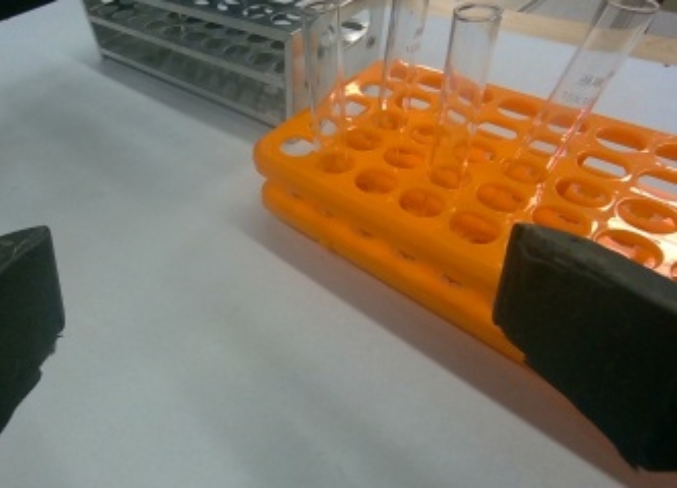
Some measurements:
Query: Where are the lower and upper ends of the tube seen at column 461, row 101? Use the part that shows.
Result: column 443, row 187 and column 481, row 4
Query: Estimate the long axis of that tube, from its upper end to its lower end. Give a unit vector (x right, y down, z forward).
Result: x=0.02, y=0.64, z=0.77
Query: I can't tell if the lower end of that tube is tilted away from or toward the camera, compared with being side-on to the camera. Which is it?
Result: Away from the camera
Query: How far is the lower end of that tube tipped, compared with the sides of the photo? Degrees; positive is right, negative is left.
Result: -12
